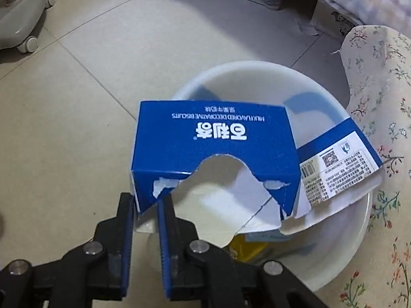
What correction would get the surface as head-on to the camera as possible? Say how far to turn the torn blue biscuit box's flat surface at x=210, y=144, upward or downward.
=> turn it 31° down
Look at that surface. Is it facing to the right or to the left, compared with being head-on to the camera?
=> right
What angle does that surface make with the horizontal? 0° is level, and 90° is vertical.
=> 4°
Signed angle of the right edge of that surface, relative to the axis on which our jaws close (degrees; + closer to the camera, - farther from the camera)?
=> 5
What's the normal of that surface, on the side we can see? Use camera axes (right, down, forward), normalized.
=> [0.14, -0.47, -0.87]
